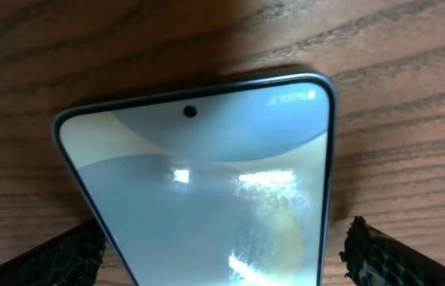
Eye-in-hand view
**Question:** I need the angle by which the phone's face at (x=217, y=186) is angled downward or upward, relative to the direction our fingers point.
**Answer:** Down by 3°.

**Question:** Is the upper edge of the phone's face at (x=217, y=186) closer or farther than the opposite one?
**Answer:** Closer.

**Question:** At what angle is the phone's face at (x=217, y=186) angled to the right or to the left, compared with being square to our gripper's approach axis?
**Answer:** 0°.

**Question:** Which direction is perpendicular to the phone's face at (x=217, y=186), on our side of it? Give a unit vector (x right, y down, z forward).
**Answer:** (-0.02, 0.49, -0.87)

